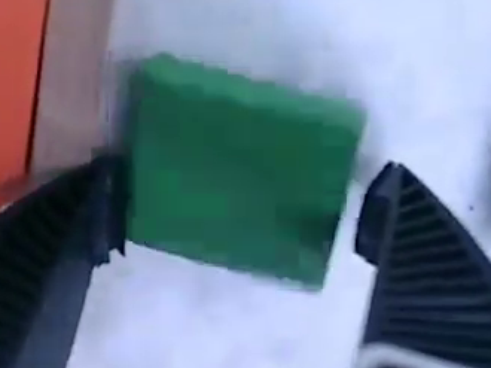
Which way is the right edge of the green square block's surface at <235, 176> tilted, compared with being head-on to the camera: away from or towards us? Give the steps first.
Normal (right, down, forward): x=0.20, y=0.47, z=-0.86
Result: Away from us

